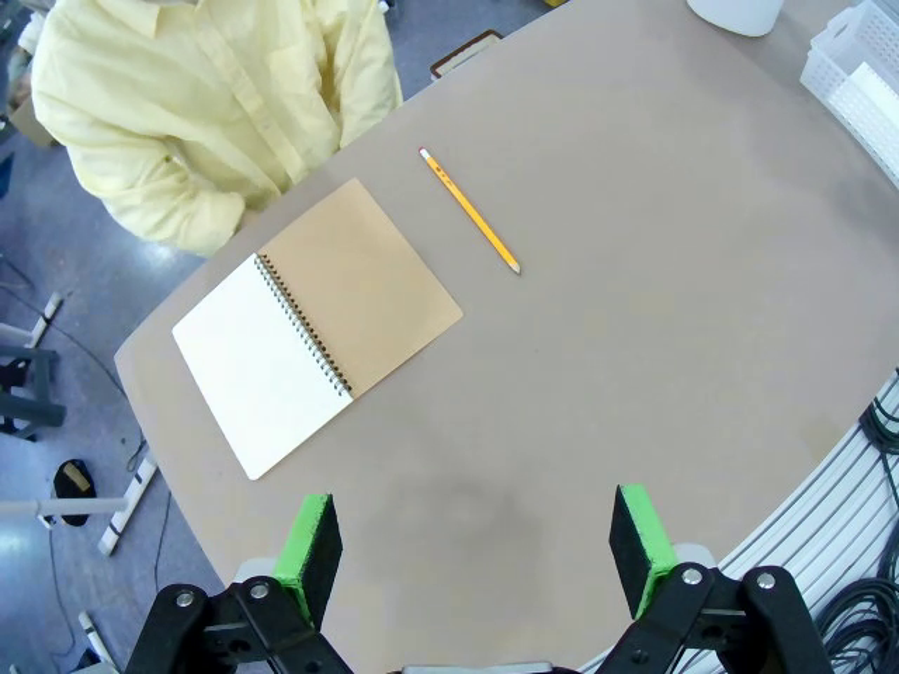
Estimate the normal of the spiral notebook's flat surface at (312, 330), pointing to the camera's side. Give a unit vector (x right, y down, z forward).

x=-0.16, y=-0.20, z=-0.97

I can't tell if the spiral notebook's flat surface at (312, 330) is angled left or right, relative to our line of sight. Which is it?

left

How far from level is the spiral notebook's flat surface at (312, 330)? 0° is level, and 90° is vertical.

1 deg

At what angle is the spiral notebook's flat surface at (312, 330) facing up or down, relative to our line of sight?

14 deg up

